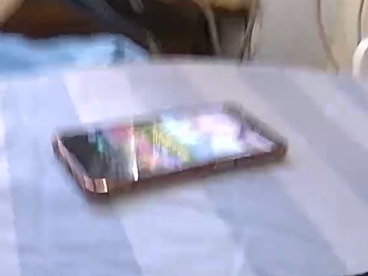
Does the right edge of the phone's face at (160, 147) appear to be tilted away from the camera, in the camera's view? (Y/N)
Y
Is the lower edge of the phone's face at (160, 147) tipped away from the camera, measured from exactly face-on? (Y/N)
N
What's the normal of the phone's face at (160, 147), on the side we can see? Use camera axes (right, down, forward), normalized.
x=0.15, y=-0.87, z=-0.46
